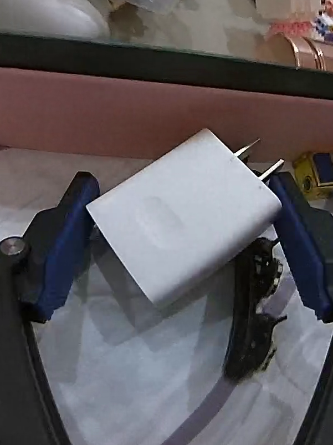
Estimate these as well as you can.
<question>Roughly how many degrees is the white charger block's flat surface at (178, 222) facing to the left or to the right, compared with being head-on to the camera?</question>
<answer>7° to the right</answer>
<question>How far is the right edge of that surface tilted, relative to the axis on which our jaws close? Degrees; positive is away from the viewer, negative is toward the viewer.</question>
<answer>6</answer>
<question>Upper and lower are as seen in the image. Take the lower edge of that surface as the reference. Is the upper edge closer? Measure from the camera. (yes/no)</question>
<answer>no</answer>
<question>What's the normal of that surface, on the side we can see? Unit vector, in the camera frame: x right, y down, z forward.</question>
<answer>x=0.09, y=-0.46, z=-0.89</answer>
